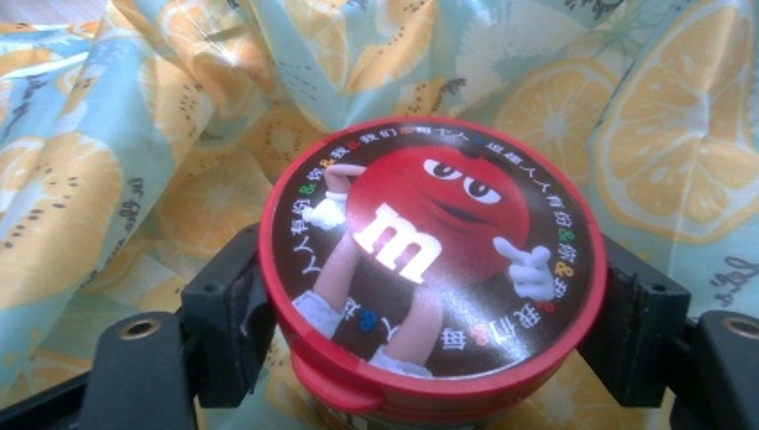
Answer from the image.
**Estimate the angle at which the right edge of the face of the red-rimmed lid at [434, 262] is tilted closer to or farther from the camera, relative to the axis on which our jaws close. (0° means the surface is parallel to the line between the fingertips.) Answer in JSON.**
{"direction": "farther", "degrees": 2}

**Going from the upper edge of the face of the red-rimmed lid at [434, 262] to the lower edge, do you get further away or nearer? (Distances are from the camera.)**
Nearer

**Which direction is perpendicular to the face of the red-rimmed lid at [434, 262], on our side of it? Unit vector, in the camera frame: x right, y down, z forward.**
x=0.04, y=-0.65, z=-0.76

